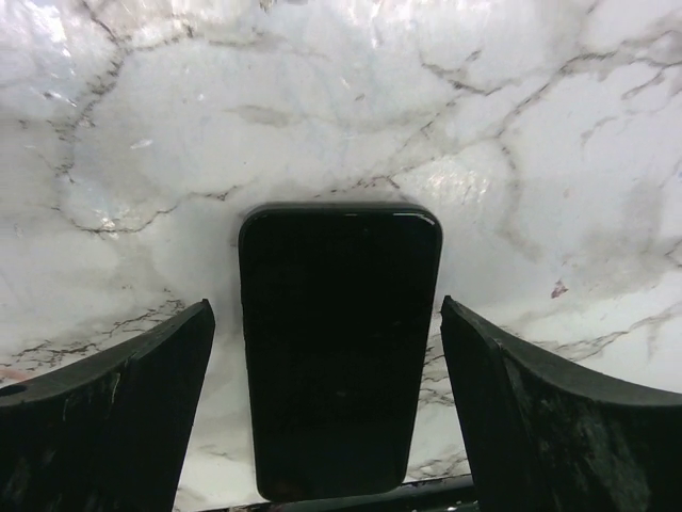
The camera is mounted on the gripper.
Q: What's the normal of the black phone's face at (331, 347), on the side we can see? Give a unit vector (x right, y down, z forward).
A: (0.13, 0.41, -0.90)
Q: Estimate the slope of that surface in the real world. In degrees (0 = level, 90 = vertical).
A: 1 degree
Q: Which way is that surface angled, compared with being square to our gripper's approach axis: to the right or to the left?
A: to the right
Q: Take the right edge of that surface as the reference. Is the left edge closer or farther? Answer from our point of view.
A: closer
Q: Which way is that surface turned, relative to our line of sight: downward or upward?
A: downward
